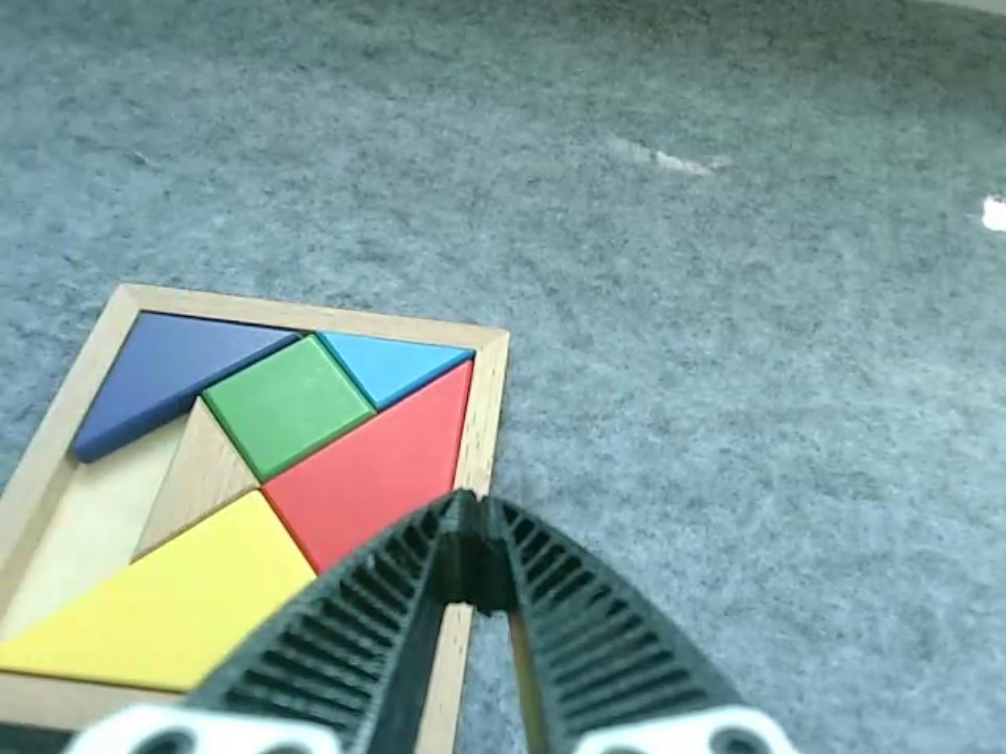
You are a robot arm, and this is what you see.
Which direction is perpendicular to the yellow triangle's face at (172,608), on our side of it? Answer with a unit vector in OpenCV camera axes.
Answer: (0.05, -0.56, -0.83)
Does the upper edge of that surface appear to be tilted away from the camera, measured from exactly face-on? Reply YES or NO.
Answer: YES
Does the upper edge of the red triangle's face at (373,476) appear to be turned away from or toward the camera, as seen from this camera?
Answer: away from the camera
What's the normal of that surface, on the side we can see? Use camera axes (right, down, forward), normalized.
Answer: (0.06, -0.56, -0.83)
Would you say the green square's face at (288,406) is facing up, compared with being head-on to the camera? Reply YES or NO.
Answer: YES
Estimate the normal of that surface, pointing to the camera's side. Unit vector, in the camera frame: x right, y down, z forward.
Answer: (0.05, -0.57, -0.82)
